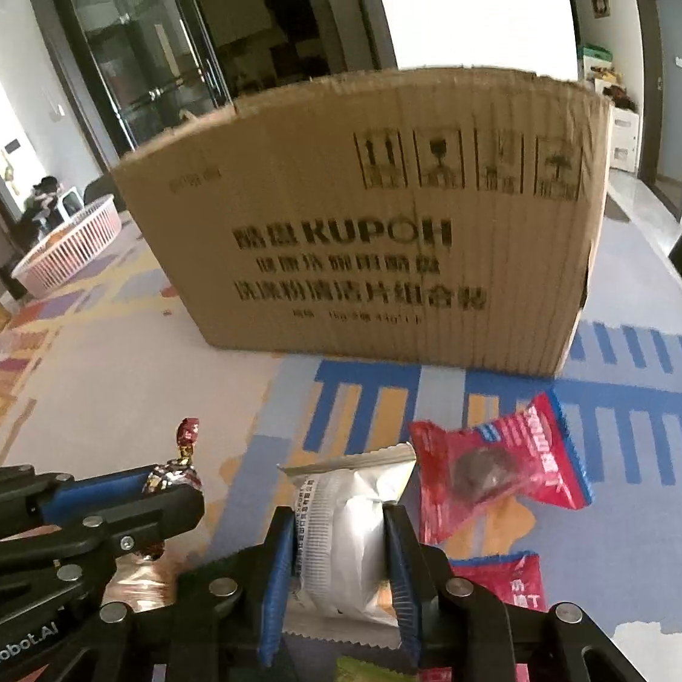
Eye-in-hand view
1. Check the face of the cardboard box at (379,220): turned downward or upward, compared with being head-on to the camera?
down
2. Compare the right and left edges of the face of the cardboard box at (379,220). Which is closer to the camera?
right
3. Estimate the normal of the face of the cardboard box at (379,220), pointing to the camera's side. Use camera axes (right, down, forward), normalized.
[-0.29, 0.72, -0.63]
